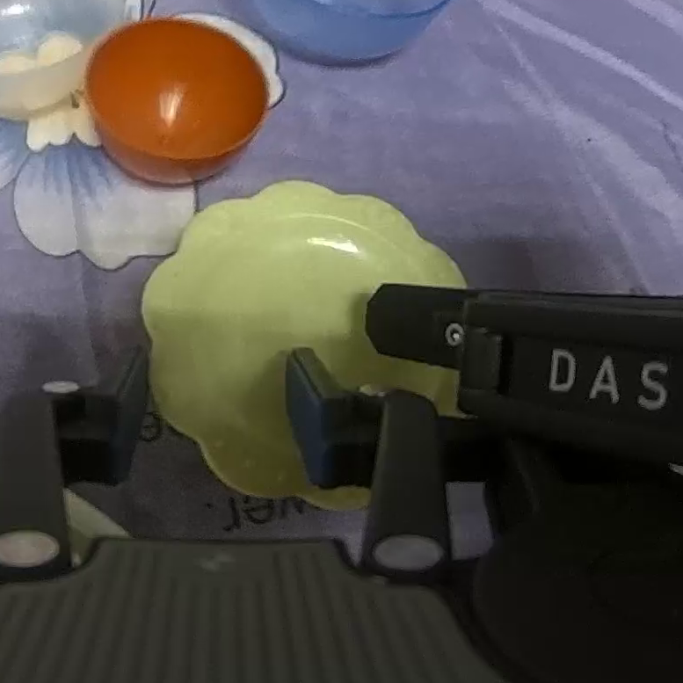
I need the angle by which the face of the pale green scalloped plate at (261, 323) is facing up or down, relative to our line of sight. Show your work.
Normal (right, down, forward): x=0.24, y=-0.25, z=-0.94
Result: Up by 16 deg
